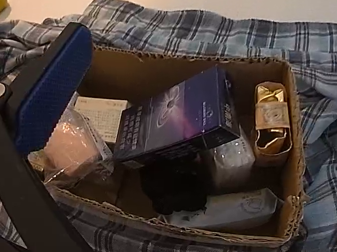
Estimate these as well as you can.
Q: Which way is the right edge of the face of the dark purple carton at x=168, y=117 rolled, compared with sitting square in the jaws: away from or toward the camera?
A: Toward.
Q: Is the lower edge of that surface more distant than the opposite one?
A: Nope.
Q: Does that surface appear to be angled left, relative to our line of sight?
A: Yep.
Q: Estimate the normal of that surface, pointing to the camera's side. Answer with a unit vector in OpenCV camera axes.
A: (-0.66, -0.39, -0.64)
